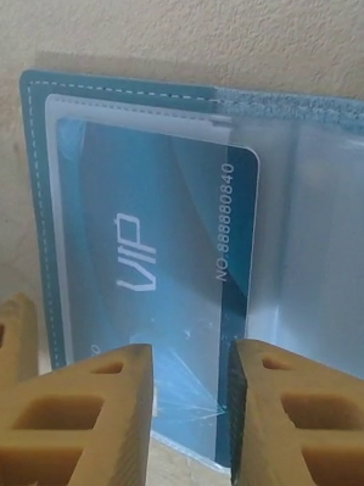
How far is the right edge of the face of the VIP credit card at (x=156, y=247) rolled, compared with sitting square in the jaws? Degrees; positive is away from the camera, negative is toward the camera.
-32
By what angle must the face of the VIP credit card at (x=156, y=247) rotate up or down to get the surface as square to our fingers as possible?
turn it down by 7 degrees
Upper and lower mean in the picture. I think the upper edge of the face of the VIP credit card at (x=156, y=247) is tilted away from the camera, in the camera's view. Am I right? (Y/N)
N
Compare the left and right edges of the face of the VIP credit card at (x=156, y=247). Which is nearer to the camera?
right
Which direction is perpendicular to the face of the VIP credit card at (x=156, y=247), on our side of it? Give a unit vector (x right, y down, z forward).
x=-0.55, y=0.37, z=-0.75
